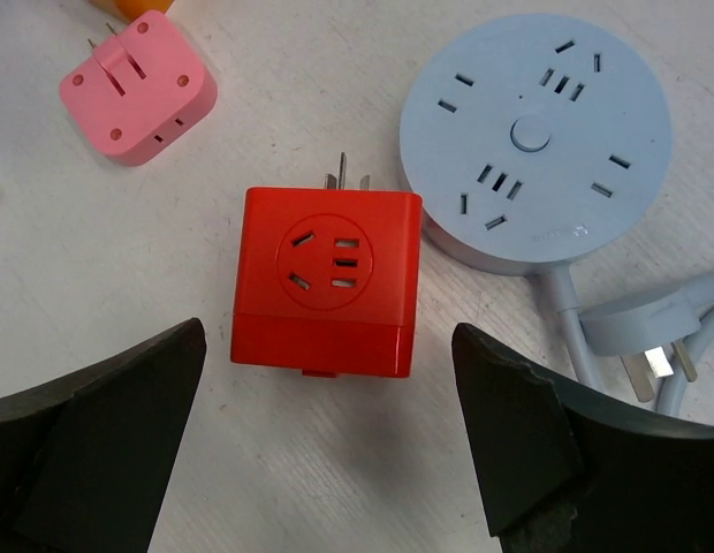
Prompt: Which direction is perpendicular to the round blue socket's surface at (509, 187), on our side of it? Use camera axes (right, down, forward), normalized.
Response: [-0.11, -0.15, -0.98]

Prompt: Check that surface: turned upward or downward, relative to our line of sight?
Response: up

